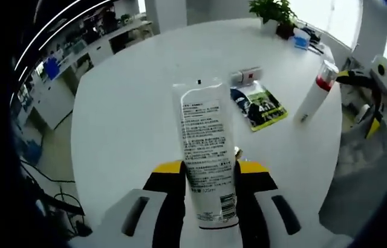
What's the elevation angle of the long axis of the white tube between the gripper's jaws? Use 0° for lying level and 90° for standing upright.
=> 38 degrees
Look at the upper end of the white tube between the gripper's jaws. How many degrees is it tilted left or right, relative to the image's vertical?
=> Left by 6 degrees
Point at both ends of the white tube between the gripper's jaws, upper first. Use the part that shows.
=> (200, 76) and (216, 229)
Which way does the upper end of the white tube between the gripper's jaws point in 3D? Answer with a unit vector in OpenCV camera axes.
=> x=-0.10, y=-0.99, z=-0.06
